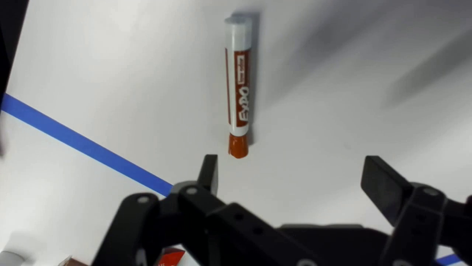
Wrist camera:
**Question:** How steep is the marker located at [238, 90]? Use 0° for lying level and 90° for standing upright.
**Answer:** 1°

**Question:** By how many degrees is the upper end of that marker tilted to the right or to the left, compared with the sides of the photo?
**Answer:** 0°

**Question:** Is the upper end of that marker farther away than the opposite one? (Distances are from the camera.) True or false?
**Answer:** false

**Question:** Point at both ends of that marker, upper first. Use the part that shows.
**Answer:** [237, 16] and [238, 158]

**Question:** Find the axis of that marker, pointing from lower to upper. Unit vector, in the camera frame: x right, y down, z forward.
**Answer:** [-0.01, -0.79, -0.61]

